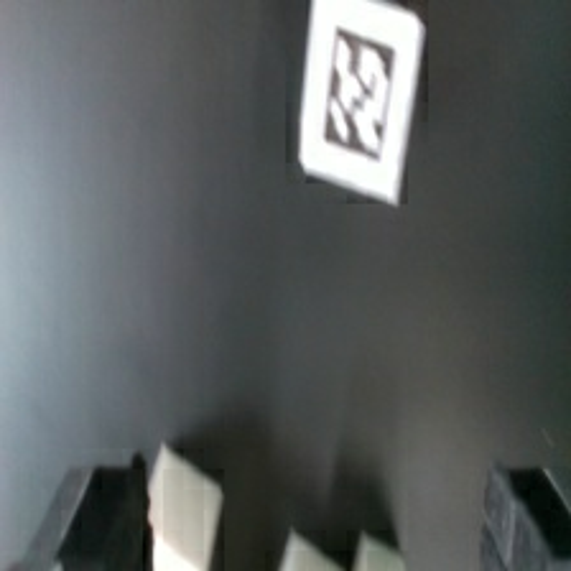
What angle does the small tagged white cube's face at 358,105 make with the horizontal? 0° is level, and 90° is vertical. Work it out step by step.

Normal (right, down, forward): [-0.06, 0.38, -0.92]
Up: [-0.04, 0.41, -0.91]
Result: 2°.

